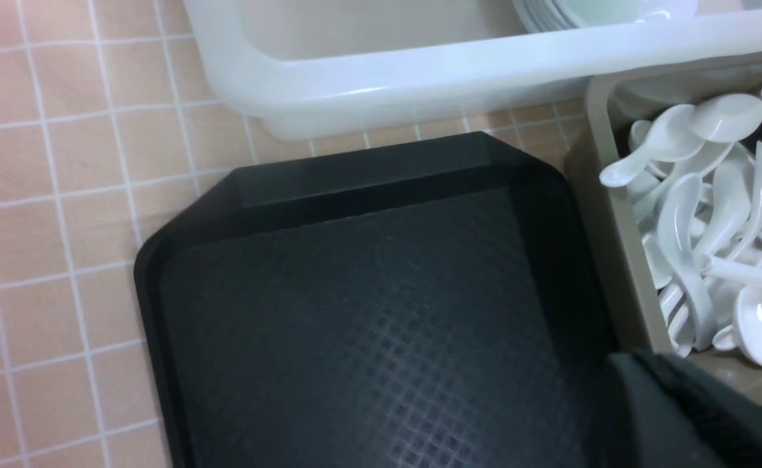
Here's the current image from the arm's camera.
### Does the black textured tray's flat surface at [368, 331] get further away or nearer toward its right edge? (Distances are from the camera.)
Further away

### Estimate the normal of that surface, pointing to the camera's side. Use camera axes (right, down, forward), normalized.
(0.20, -0.17, -0.97)

